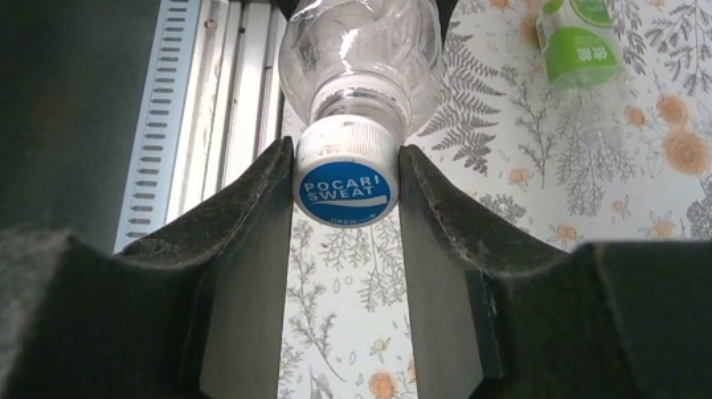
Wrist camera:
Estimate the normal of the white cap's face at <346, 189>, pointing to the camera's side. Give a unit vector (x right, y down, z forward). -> x=-0.01, y=0.70, z=-0.72
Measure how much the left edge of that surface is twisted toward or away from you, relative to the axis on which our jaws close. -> away by 1 degree
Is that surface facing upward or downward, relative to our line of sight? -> down
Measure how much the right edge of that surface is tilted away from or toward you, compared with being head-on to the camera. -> toward by 2 degrees
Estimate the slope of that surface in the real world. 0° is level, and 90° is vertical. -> 53 degrees
